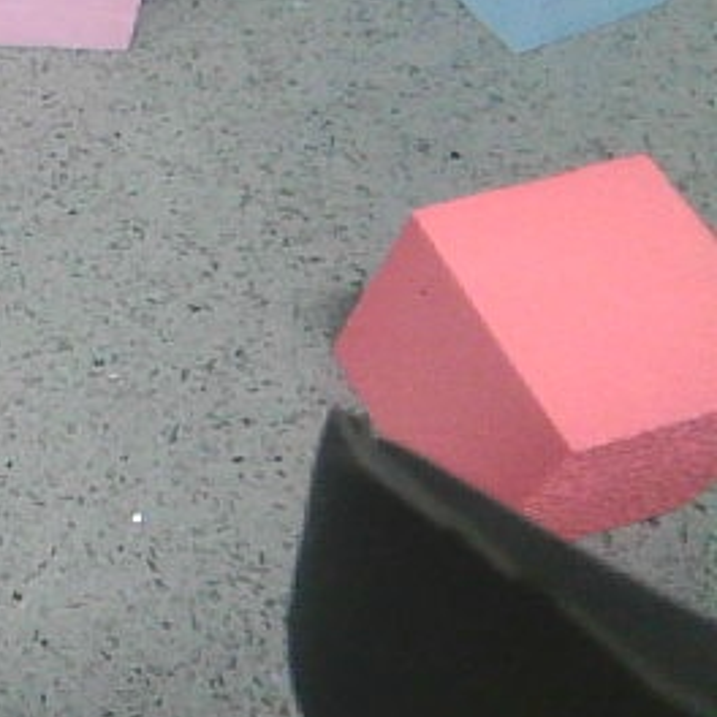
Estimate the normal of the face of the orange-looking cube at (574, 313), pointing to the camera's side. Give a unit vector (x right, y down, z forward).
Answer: [0.28, -0.49, -0.83]
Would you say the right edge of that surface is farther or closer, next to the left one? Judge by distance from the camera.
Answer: Farther.
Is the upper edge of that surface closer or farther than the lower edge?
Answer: Farther.
